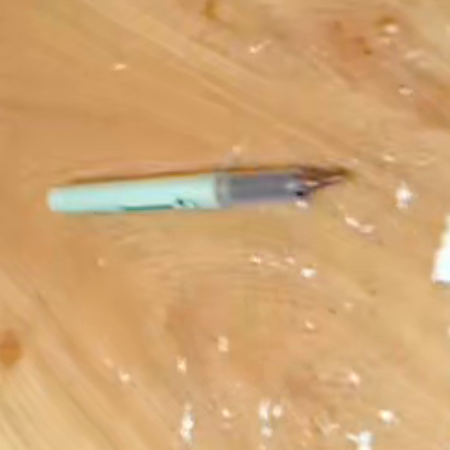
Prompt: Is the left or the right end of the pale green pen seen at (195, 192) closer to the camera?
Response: Right.

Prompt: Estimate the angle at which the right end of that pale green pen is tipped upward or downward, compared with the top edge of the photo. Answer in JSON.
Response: {"direction": "up", "degrees": 3}

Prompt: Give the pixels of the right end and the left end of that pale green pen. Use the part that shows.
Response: (344, 183) and (48, 200)

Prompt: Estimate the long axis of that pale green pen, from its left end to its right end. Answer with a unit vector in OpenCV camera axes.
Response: x=0.83, y=-0.03, z=-0.56

